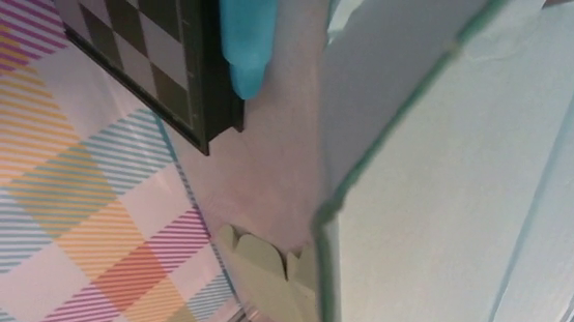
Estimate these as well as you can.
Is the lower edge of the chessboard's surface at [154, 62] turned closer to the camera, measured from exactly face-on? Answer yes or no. no
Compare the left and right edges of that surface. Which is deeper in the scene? left
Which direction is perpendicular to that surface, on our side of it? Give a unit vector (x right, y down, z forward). x=-0.66, y=0.54, z=-0.52
